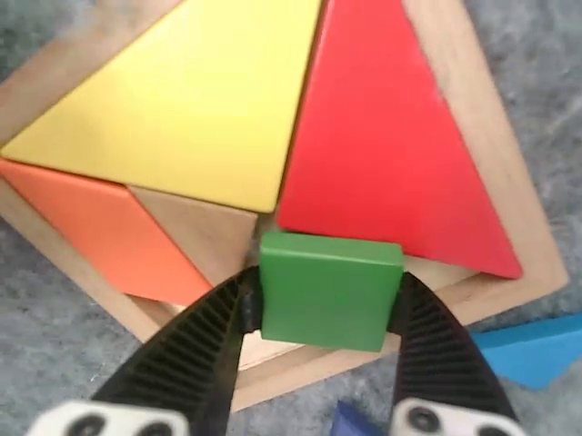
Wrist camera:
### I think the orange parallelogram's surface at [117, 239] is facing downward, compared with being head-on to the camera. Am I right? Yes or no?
Yes

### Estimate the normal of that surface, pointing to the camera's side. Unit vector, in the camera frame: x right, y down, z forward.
x=-0.06, y=0.53, z=-0.85

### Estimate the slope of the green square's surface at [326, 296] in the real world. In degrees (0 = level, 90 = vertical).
7 degrees

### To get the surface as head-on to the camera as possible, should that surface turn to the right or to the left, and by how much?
Turn it 8 degrees right

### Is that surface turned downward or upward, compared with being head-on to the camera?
Down

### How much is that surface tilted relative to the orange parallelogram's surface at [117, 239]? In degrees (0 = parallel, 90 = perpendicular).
7 degrees

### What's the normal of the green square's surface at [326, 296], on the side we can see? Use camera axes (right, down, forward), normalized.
x=-0.16, y=0.56, z=-0.82

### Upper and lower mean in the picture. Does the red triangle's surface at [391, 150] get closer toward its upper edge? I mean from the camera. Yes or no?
Yes

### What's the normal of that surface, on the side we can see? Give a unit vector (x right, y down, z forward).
x=-0.05, y=0.50, z=-0.86

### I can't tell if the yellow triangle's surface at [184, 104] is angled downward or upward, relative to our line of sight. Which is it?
Down

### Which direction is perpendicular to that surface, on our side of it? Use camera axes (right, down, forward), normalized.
x=-0.07, y=0.49, z=-0.87

